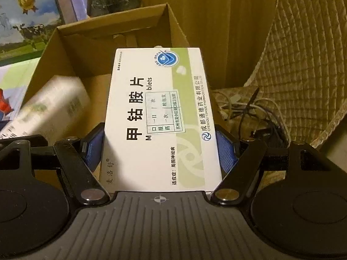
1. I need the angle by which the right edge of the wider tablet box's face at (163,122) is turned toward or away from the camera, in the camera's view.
1° away from the camera
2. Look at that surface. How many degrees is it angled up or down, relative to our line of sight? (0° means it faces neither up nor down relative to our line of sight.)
30° up
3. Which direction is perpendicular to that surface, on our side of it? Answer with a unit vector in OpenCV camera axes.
[0.05, -0.47, -0.88]
